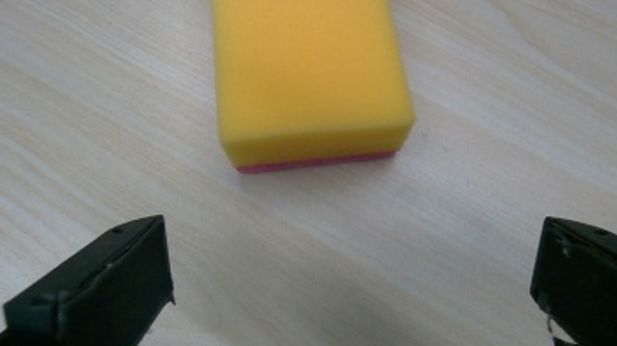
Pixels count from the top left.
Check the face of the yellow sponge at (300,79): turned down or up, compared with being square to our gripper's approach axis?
Up
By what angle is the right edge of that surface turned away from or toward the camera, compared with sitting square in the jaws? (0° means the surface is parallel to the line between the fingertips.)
1 degree away
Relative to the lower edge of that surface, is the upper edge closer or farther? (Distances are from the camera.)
Farther
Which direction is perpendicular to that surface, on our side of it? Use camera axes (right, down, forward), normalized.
x=0.01, y=-0.32, z=-0.95
